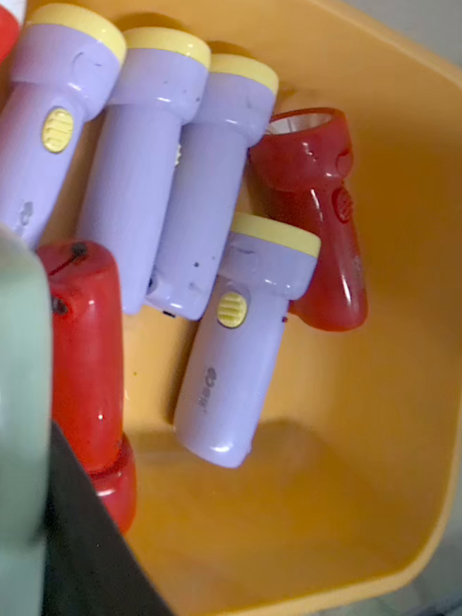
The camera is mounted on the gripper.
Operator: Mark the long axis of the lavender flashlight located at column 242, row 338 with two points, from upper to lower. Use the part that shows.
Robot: column 278, row 221 and column 205, row 459
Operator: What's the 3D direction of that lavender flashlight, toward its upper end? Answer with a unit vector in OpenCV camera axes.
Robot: [0.31, -0.94, -0.15]
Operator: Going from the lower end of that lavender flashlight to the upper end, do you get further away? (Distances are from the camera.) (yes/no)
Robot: No
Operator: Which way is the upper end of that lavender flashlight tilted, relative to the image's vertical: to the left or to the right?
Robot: Right
